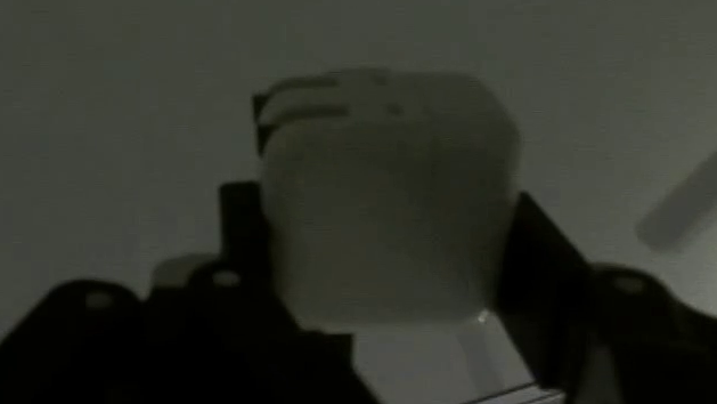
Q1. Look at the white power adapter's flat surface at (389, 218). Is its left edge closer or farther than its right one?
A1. Closer

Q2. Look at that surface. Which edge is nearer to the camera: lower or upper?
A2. Upper

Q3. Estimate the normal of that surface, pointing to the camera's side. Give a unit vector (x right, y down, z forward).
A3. [0.17, 0.49, -0.85]

